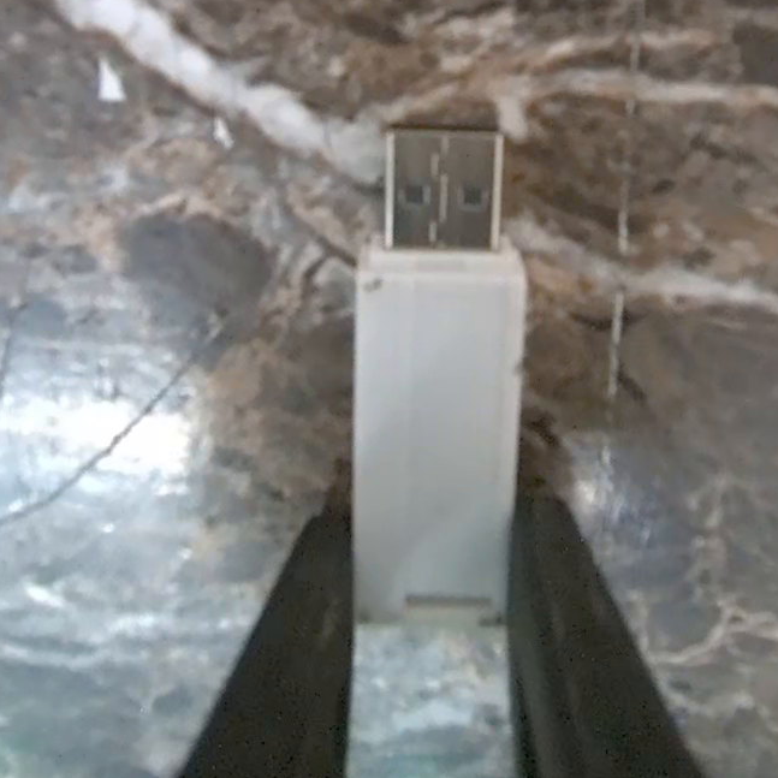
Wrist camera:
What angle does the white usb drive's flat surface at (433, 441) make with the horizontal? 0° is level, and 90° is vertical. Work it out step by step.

Normal (right, down, forward): (-0.05, 0.47, -0.88)
Up: (-0.02, 0.51, -0.86)
Result: 3°

